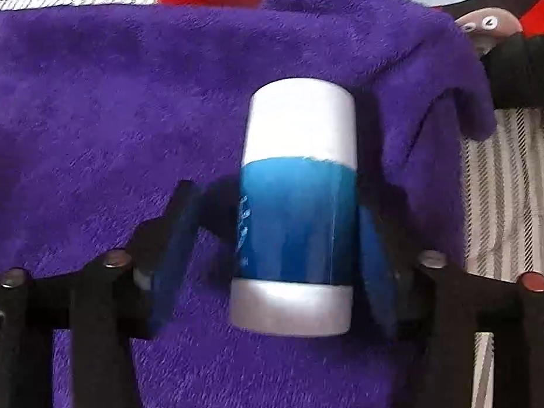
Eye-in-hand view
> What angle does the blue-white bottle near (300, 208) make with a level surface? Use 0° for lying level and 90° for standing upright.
3 degrees
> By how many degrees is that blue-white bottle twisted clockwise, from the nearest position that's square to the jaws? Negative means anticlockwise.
5
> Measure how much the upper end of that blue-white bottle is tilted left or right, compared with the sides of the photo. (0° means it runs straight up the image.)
right by 3 degrees
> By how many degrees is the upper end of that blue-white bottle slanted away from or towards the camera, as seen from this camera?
away by 8 degrees
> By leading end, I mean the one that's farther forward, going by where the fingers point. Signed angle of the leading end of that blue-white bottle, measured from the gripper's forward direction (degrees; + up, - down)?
51
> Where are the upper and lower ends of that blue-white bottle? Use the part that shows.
(306, 78) and (292, 335)
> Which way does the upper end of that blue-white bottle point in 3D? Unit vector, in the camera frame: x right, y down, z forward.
(0.07, -0.99, 0.13)
